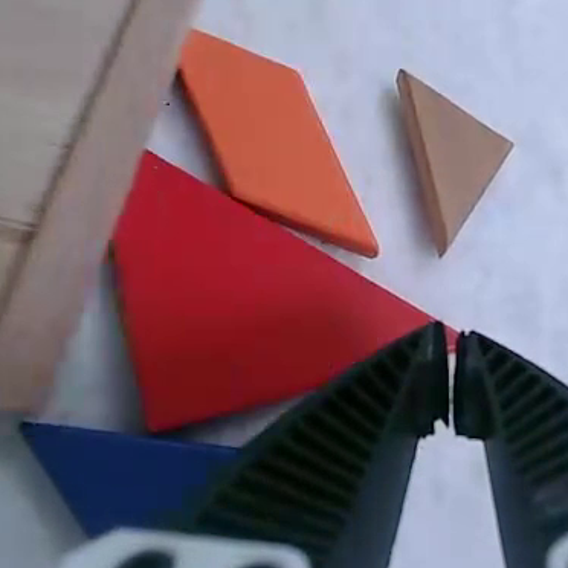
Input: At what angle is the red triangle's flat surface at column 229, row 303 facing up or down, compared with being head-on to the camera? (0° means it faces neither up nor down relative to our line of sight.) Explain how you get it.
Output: Normal (right, down, forward): [0.01, -0.22, -0.98]
Result: Up by 11 degrees
